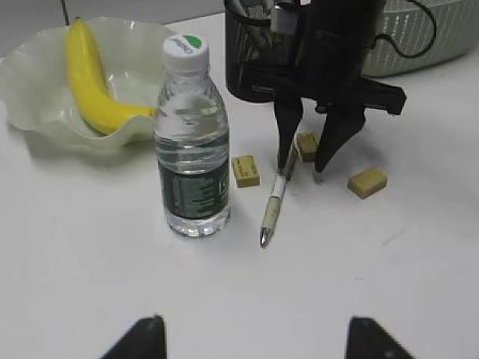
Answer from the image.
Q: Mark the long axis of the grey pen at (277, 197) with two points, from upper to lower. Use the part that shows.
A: (294, 147) and (260, 246)
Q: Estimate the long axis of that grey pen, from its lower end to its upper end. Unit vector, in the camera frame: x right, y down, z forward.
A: x=0.28, y=-0.67, z=0.68
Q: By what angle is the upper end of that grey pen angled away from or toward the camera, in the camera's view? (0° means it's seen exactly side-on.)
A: 43° away
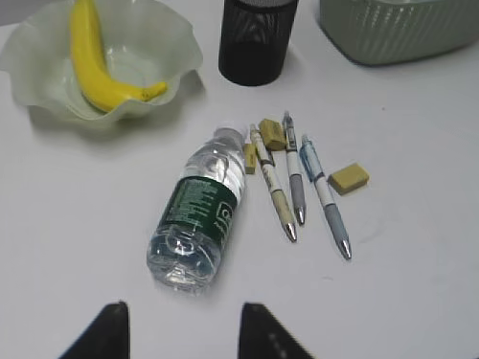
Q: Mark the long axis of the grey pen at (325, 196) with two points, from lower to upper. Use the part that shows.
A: (349, 259) and (301, 136)
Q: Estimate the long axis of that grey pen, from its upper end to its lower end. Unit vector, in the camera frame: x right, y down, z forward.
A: x=0.20, y=0.77, z=-0.61
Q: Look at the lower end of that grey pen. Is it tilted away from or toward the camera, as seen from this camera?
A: Toward
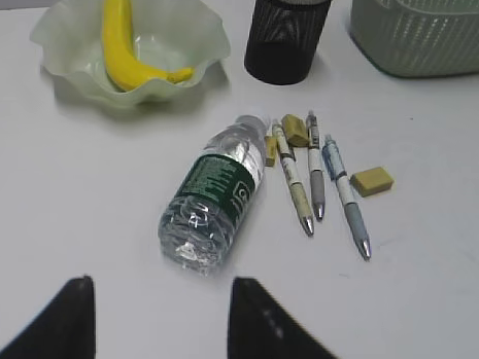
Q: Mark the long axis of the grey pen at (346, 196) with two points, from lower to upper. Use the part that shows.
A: (369, 259) and (324, 136)
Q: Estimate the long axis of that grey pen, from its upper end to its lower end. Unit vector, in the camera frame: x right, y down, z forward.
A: x=0.12, y=0.73, z=-0.67
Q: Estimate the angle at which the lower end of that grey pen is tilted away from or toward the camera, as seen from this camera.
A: 38° toward
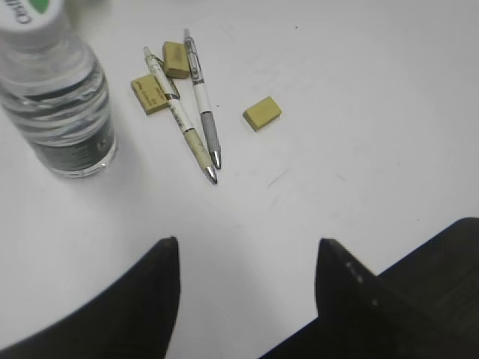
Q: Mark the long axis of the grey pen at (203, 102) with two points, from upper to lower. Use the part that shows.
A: (186, 29) and (218, 169)
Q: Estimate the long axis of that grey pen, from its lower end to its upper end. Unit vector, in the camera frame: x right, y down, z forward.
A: x=-0.23, y=-0.94, z=0.24
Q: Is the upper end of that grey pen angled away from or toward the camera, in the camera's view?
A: Away
